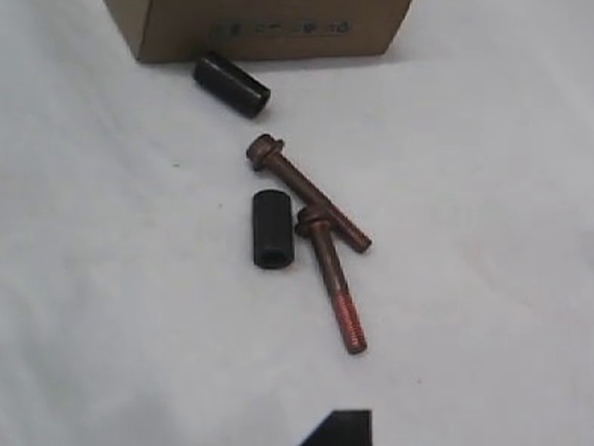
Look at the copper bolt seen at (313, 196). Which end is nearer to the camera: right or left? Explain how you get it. Ends: right (368, 247); left (254, 141)
Axis, left to right (right, down, forward): (0.71, 0.68, -0.19)
Result: The right end
